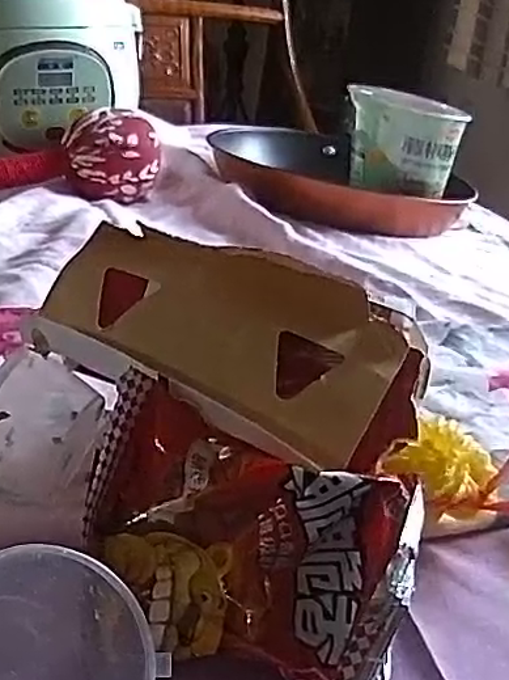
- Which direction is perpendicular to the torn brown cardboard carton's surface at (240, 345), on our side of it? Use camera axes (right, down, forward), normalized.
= x=-0.14, y=-0.55, z=-0.83
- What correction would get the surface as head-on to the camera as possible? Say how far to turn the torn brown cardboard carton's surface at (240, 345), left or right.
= turn it 11° right
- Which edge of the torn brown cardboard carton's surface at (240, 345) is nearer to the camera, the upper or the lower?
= the lower edge
